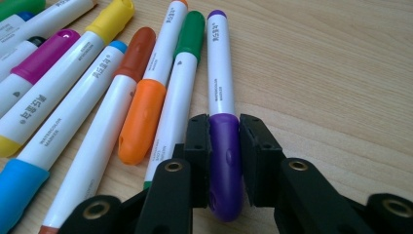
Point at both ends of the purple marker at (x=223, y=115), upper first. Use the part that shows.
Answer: (x=215, y=10) and (x=230, y=220)
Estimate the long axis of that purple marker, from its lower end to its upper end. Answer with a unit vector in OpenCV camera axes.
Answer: x=-0.02, y=-0.87, z=0.49
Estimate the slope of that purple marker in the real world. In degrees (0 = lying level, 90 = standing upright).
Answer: 0°
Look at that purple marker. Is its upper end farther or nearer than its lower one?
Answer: farther
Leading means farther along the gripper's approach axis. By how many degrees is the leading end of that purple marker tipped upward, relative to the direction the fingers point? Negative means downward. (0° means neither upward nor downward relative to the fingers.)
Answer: 43
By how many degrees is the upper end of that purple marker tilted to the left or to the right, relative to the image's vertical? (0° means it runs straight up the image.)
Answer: 4° left
